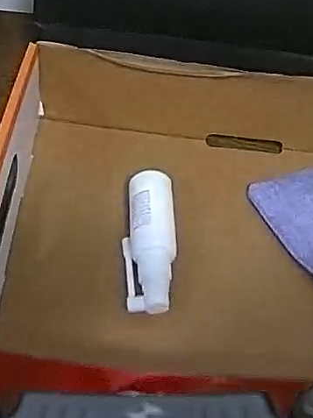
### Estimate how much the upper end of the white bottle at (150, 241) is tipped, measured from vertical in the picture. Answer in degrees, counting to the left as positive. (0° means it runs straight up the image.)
-2

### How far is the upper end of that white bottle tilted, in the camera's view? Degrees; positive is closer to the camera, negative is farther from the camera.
-25

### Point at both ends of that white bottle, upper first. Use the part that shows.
(152, 169) and (147, 313)

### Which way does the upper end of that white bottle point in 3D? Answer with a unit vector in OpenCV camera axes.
[0.02, -0.89, 0.46]

